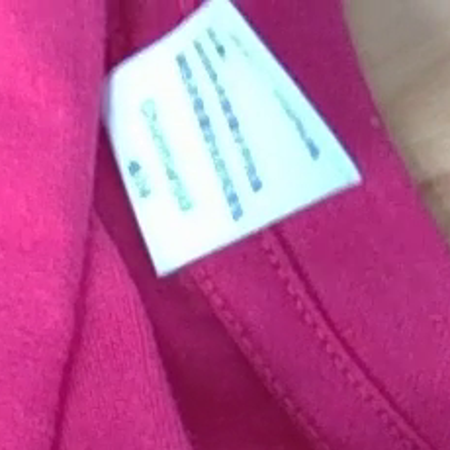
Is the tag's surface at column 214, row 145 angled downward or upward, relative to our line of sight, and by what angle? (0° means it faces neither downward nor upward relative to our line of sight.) 0°.
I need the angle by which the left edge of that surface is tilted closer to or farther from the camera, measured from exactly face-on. 16° farther from the camera.
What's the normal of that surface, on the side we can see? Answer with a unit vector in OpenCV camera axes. [-0.27, 0.05, -0.96]
